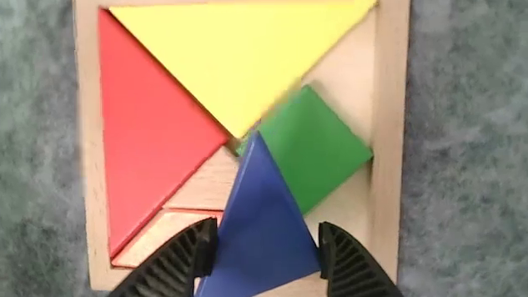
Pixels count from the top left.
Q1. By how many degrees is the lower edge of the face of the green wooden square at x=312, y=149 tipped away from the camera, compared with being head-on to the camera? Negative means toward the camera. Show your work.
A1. Normal (right, down, forward): [-0.11, 0.07, -0.99]
Result: 4

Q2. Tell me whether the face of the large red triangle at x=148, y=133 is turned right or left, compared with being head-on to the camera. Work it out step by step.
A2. Normal (right, down, forward): [-0.19, 0.04, -0.98]
Result: left

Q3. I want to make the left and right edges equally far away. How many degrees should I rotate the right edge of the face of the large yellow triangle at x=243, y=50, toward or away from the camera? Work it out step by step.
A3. Normal (right, down, forward): [-0.16, 0.05, -0.99]
Result: turn it away from the camera by 12°

